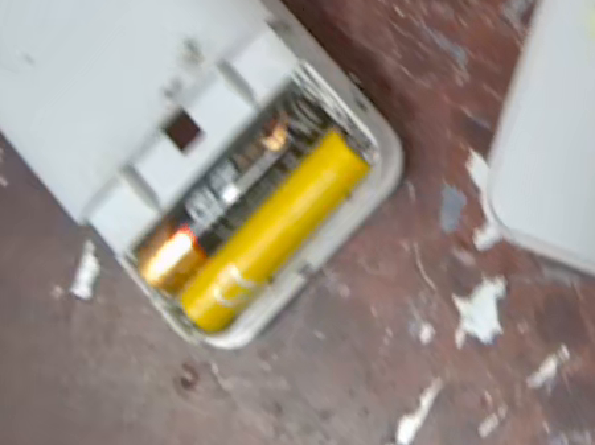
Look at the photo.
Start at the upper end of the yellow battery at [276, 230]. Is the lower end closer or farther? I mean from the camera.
farther
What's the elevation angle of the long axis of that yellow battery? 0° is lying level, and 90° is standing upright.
2 deg
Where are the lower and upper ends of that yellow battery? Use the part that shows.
[192, 322] and [354, 146]
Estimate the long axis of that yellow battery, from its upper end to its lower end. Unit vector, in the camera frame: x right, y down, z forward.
(-0.65, 0.69, 0.32)
